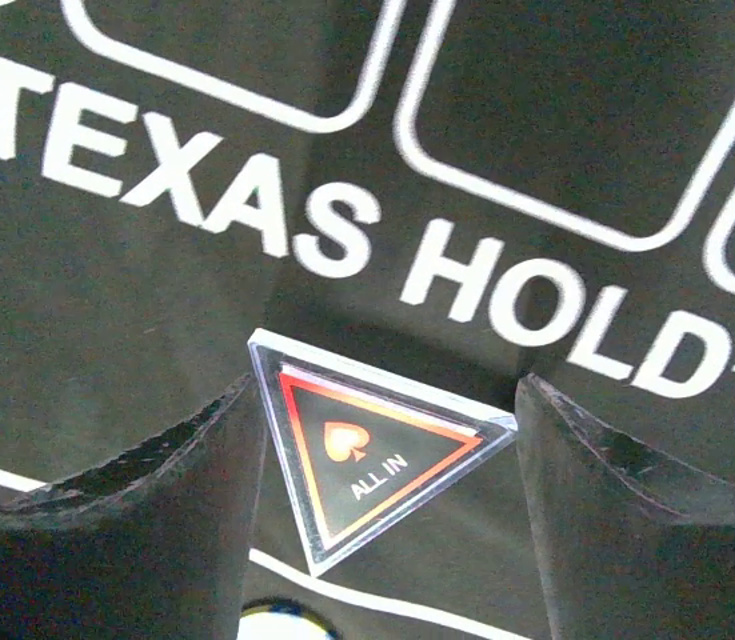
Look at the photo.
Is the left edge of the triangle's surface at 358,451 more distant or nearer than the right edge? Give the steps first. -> Normal (right, down, forward): x=-0.11, y=0.34, z=-0.93
Result: more distant
